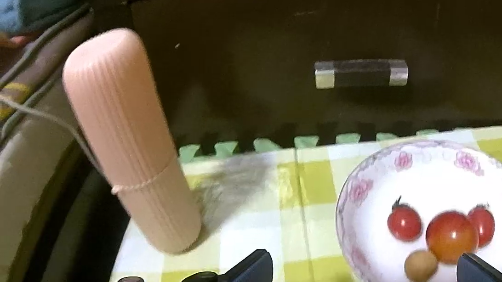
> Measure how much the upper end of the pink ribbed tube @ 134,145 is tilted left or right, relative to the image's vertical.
21 deg left
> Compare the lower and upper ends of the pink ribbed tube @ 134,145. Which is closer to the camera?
The upper end
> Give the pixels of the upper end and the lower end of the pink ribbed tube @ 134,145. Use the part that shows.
99,35 and 183,250
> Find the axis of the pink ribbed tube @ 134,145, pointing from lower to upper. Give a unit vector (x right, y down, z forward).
[-0.13, -0.79, -0.60]
